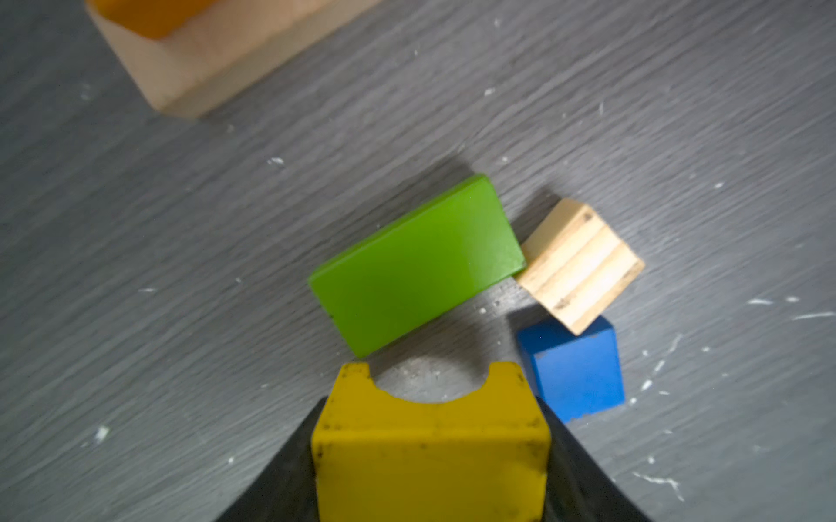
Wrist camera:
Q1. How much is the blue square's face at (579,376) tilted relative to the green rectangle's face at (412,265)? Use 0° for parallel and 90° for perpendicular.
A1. 1 degree.

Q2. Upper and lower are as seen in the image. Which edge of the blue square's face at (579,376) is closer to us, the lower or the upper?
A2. Upper.

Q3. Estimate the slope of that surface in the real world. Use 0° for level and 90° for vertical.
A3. 1 degree.

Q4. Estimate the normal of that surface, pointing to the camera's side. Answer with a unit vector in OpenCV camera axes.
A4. (0.01, 0.29, -0.96)

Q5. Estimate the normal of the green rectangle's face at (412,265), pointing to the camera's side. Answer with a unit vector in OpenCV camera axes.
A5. (0.01, 0.29, -0.96)

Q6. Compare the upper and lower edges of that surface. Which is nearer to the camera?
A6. Upper.

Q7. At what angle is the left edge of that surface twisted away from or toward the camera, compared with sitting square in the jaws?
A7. 2 degrees toward.

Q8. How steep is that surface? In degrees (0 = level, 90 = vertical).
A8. 1 degree.

